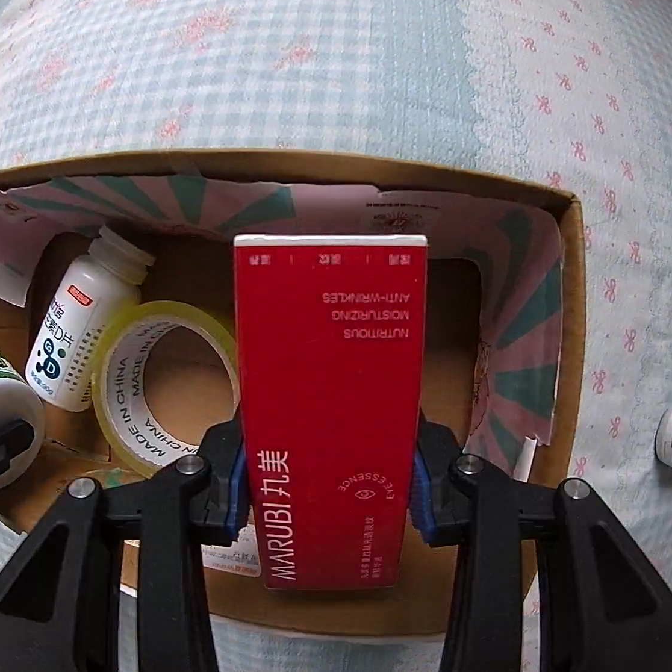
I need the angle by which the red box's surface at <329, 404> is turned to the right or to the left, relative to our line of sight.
1° right
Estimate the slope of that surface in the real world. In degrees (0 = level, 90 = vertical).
10°
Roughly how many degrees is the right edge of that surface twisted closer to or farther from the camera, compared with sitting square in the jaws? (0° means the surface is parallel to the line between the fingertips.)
0°
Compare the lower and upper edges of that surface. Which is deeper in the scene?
lower
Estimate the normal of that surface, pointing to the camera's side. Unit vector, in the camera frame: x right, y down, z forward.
x=0.03, y=0.20, z=-0.98
